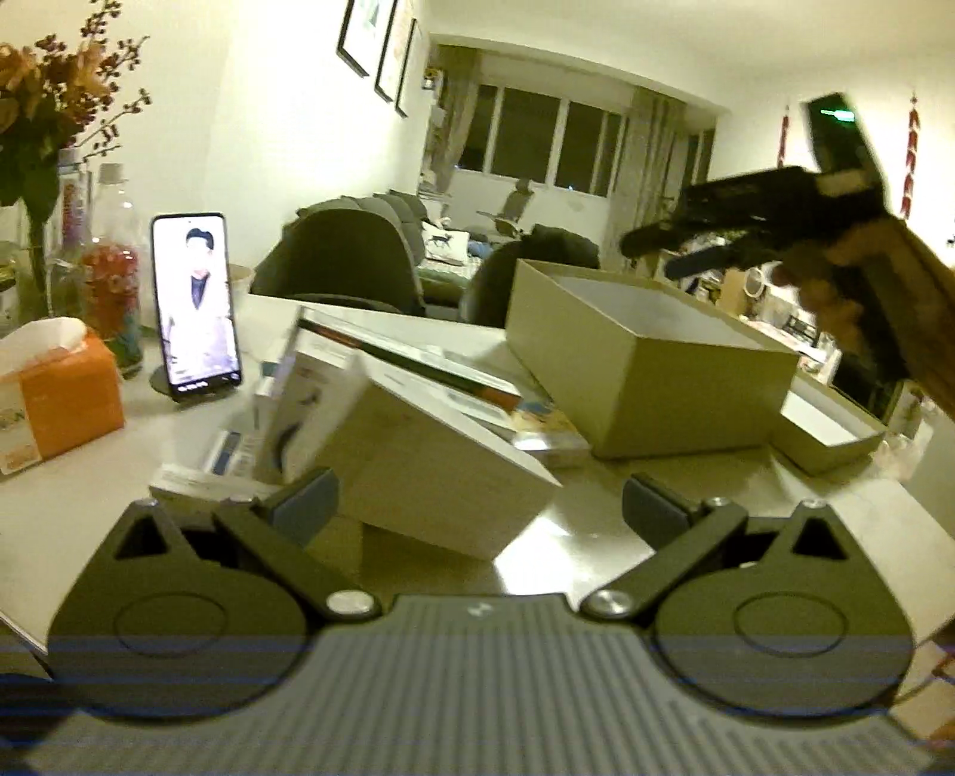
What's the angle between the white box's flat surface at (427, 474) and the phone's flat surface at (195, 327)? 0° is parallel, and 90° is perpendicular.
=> 44 degrees
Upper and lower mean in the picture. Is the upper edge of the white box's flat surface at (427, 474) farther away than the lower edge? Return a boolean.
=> false
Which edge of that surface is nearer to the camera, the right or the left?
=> left
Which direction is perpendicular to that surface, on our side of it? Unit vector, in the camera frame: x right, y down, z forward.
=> x=0.31, y=0.50, z=-0.81
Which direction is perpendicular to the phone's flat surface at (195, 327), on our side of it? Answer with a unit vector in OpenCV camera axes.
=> x=0.84, y=0.04, z=-0.55
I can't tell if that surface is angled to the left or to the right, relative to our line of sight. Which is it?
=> right
